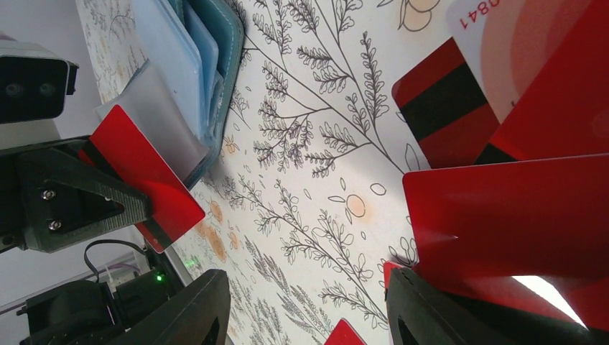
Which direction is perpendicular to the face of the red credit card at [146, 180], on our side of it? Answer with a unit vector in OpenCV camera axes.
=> (-0.28, 0.26, -0.93)
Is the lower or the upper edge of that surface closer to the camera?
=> The upper edge
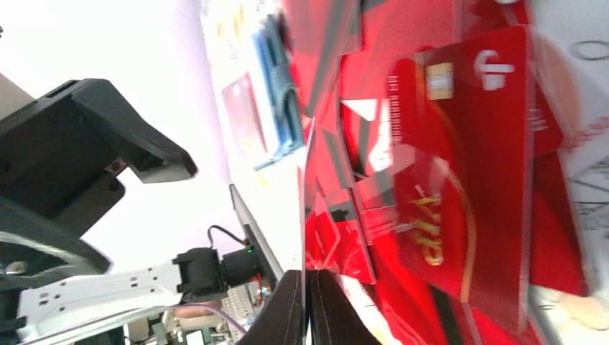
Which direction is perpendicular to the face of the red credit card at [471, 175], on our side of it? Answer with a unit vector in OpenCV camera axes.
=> (-0.92, 0.20, -0.34)
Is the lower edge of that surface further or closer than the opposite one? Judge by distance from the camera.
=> Further
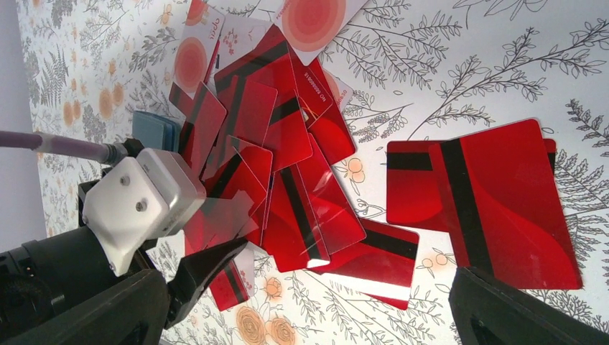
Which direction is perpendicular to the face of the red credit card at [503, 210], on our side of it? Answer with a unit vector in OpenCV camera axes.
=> (-0.59, 0.07, -0.81)
